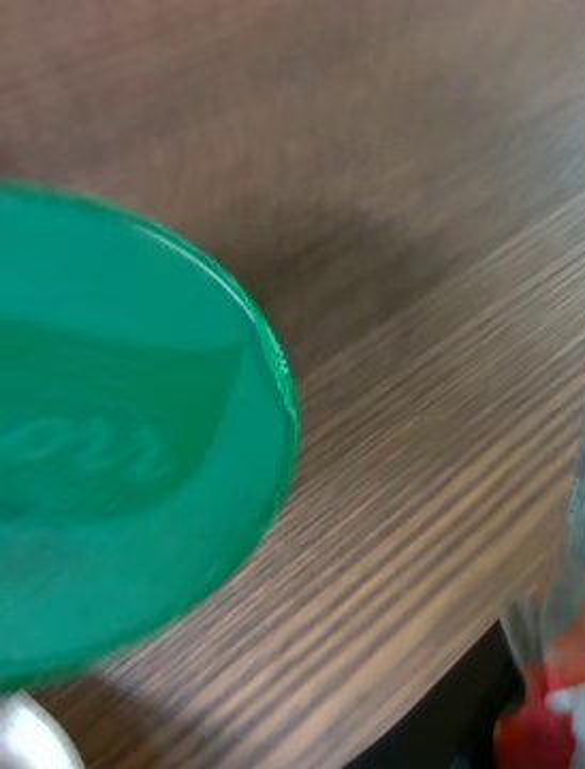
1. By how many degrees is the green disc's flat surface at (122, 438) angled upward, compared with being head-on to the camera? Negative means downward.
-5
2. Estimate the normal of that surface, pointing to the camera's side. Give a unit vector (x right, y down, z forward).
[0.01, 0.03, -1.00]
